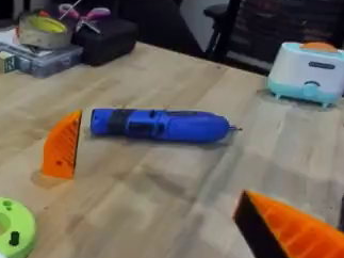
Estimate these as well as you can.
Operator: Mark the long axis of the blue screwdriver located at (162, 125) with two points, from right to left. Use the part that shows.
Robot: (239, 131) and (90, 120)
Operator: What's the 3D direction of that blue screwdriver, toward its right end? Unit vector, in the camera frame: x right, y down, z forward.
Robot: [0.97, 0.10, 0.24]
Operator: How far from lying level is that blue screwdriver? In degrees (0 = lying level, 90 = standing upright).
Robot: 2°
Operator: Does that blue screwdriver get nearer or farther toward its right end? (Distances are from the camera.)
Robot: farther
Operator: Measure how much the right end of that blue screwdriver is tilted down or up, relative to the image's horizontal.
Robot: down by 4°
